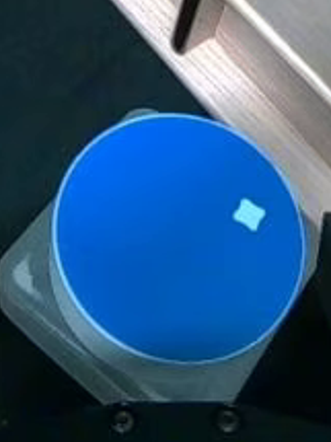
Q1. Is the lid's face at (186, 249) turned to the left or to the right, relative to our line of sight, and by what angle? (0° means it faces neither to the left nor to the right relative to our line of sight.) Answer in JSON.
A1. {"direction": "right", "degrees": 10}

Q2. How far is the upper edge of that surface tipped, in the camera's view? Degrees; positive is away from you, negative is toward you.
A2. 21

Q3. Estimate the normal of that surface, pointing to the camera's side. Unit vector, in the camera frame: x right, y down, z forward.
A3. [0.14, -0.38, -0.91]

